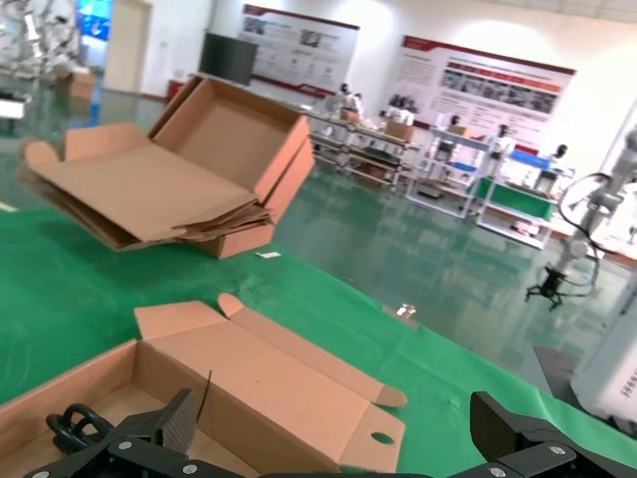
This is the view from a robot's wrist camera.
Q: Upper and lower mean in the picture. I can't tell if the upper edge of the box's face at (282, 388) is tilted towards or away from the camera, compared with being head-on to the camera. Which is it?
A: away
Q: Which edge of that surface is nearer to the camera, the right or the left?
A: left
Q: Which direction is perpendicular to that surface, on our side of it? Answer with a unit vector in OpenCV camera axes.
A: (0.39, -0.92, -0.05)
